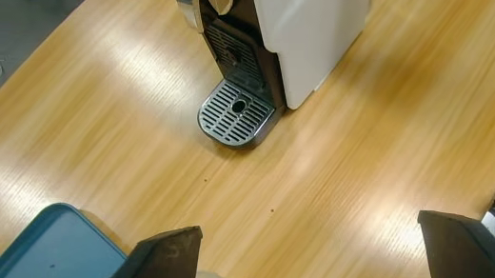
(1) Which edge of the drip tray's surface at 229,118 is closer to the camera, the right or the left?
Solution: The right edge.
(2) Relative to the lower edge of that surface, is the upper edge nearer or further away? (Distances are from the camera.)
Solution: Further away.
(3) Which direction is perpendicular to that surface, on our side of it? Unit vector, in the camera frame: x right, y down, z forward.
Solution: (-0.23, -0.51, -0.83)
